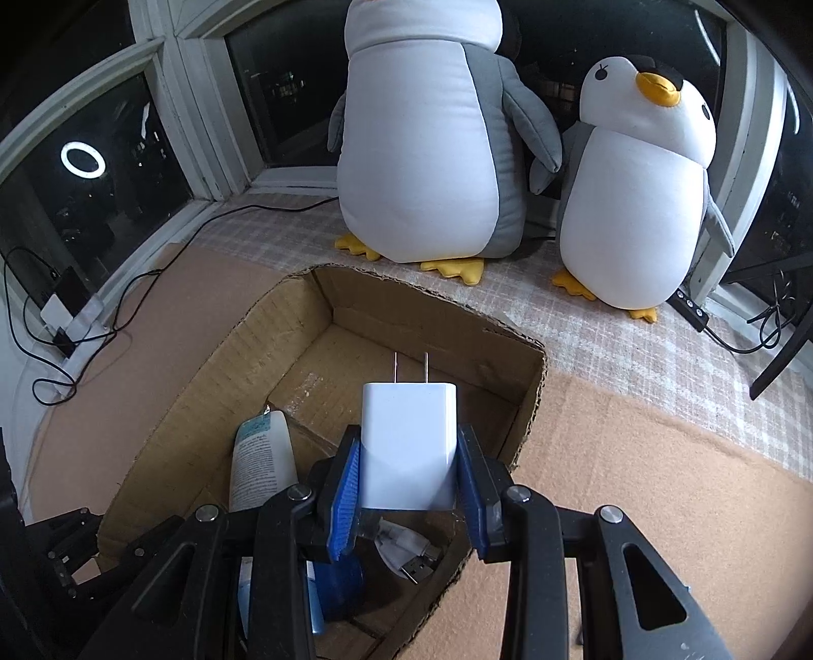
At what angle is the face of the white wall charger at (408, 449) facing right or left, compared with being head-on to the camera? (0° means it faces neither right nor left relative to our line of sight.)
Left by 2°
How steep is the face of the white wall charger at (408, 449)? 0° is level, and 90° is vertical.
17°
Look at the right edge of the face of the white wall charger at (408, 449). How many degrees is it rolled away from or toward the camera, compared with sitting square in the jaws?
Toward by 2°
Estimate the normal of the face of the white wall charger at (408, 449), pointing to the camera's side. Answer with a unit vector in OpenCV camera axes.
(-0.04, -0.38, -0.93)
